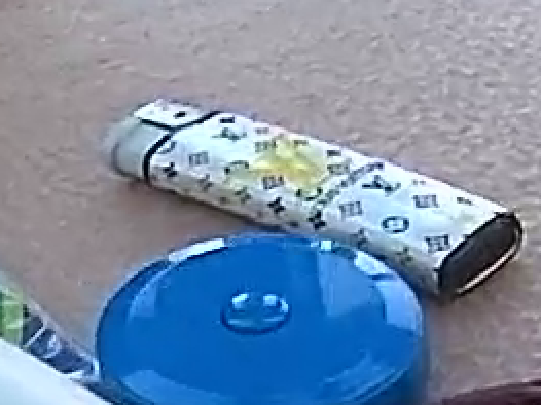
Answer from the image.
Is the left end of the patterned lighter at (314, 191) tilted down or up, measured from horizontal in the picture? Up.
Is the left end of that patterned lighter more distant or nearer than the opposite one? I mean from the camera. More distant.
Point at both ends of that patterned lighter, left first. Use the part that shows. (111, 127) and (512, 271)
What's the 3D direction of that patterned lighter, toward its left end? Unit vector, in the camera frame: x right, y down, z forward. x=-0.71, y=-0.25, z=0.66
